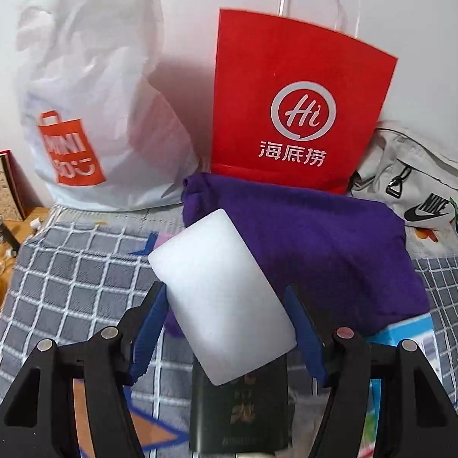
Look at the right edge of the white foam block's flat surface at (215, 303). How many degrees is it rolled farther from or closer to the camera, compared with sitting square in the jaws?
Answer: 7° closer.
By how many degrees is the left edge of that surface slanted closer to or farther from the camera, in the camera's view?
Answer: 9° farther.
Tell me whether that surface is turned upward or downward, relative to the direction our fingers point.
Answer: Up.
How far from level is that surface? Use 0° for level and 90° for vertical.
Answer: 27°.
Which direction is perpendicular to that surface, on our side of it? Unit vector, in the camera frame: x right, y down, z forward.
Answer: x=-0.09, y=-0.22, z=-0.97
